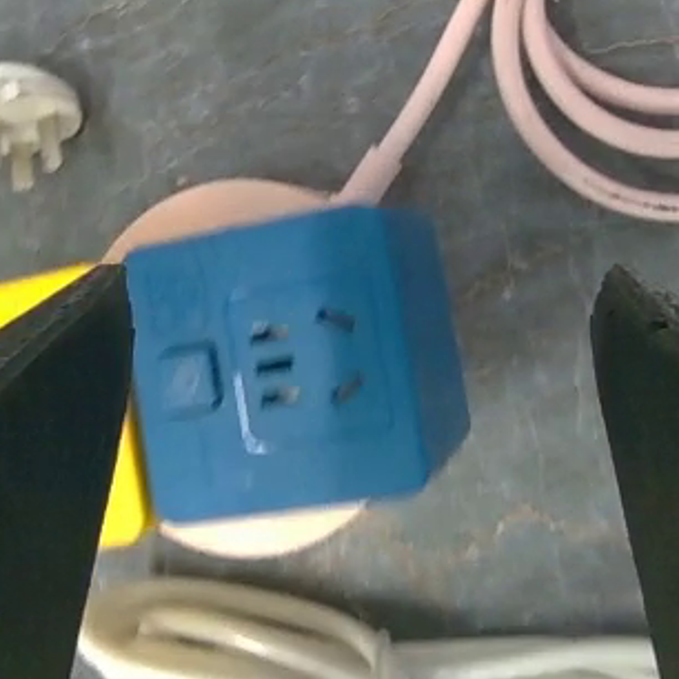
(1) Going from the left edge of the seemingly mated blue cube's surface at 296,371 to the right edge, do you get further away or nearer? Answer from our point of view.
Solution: Nearer
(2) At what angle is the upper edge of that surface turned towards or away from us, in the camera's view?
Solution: 5° towards us
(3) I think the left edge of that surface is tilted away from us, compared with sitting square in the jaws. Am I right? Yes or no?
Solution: Yes
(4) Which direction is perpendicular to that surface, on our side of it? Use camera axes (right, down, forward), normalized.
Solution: [-0.26, 0.05, -0.96]
